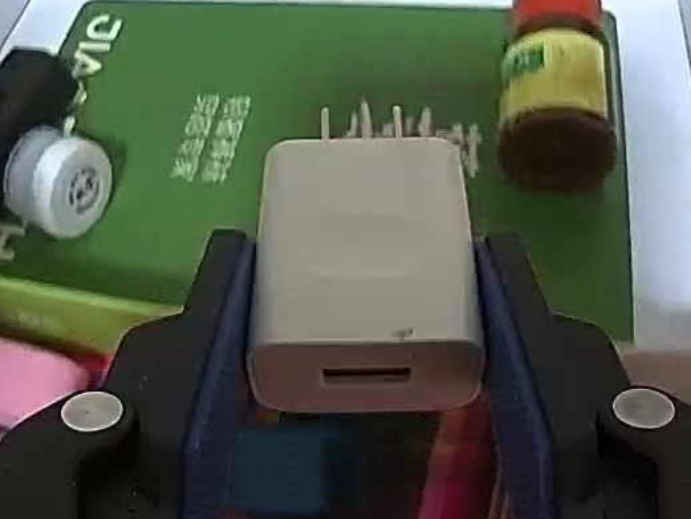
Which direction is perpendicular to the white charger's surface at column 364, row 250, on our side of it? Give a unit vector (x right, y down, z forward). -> x=-0.07, y=-0.56, z=-0.83
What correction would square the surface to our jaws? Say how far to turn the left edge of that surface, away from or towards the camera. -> Turn it towards the camera by 4 degrees
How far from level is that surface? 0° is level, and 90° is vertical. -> 5 degrees
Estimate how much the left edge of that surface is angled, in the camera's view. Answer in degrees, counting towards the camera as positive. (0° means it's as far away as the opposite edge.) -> -4
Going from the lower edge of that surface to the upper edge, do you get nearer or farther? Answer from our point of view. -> Farther
